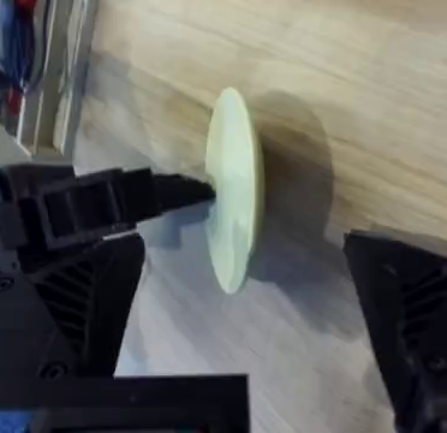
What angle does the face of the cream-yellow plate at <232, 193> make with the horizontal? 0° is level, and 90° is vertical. 30 degrees
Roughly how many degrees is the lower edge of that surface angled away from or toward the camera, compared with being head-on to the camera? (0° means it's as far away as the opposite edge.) 3 degrees toward
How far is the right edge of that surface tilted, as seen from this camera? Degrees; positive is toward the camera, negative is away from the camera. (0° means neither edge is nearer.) 77
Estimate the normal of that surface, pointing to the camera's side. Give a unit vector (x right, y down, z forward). x=-0.98, y=0.00, z=-0.21
